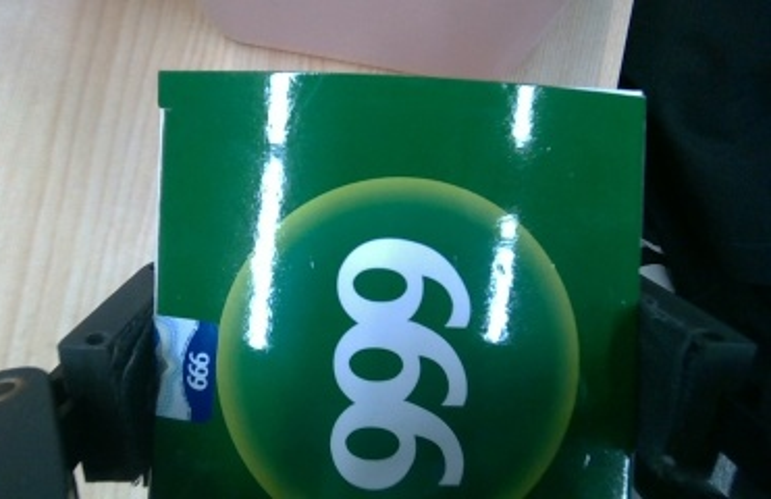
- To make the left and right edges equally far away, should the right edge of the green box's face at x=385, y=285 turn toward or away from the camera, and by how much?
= Turn it toward the camera by 5 degrees.
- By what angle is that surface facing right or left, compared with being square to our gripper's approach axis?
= Left by 2 degrees.
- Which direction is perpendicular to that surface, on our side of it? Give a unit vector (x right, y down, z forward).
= (0.09, 0.02, -1.00)
